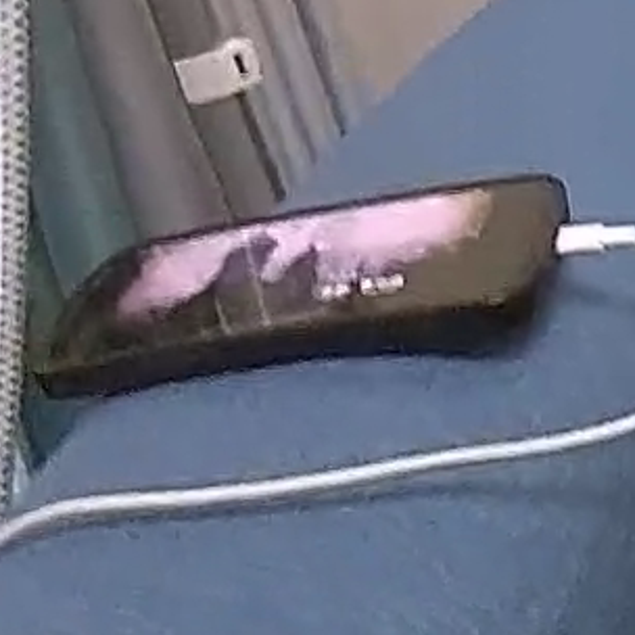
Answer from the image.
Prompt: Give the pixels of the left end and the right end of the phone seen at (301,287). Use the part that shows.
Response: (34,345) and (572,240)

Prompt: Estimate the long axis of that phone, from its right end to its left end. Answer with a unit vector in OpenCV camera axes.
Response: x=-0.93, y=0.16, z=0.33

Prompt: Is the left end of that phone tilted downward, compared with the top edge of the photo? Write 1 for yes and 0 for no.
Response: 1

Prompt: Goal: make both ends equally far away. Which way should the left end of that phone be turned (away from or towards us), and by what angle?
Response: Turn it towards us by 20°.

